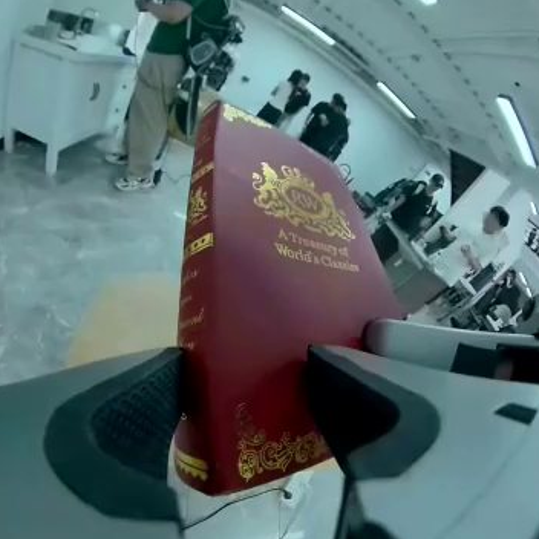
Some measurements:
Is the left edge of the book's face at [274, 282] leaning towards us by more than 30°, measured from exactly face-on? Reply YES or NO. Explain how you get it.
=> Normal (right, down, forward): (0.60, -0.34, -0.72)
Result: YES
